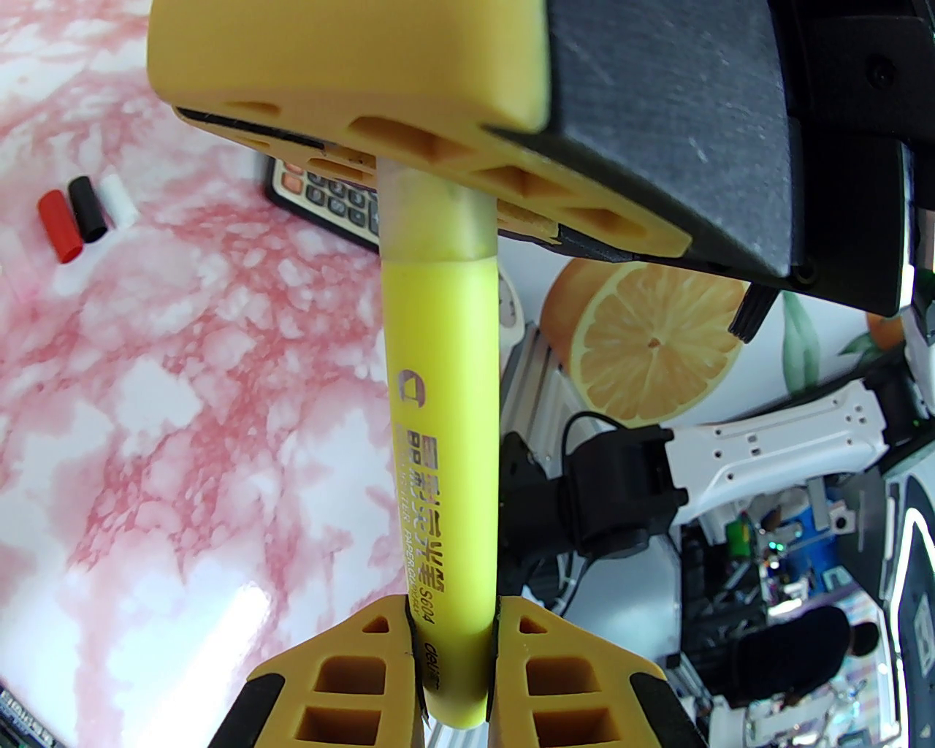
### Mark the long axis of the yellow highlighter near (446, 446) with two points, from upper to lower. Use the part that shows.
(437, 157) and (458, 728)

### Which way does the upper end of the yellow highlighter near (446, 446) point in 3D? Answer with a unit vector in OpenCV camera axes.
x=-0.02, y=-0.95, z=-0.30

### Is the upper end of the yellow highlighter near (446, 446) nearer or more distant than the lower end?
Nearer

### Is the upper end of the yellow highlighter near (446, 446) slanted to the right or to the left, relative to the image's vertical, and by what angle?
2 degrees left

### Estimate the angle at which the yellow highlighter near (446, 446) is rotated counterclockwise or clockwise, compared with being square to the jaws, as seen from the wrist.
3 degrees CCW

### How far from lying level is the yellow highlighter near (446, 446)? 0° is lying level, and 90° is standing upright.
29 degrees

